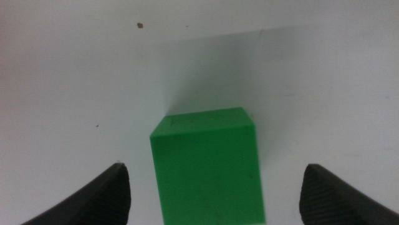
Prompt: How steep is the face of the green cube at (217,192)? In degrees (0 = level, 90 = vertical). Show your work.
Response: Normal (right, down, forward): (-0.02, 0.16, -0.99)
Up: (0.00, 0.19, -0.98)
Result: 2 deg

